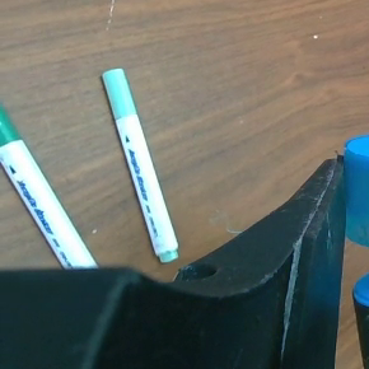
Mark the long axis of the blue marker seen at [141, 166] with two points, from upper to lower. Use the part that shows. [112, 69] and [170, 261]
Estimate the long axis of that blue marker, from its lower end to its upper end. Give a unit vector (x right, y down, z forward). x=-0.30, y=-0.95, z=-0.03
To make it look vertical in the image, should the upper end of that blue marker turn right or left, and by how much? turn it right by 17°
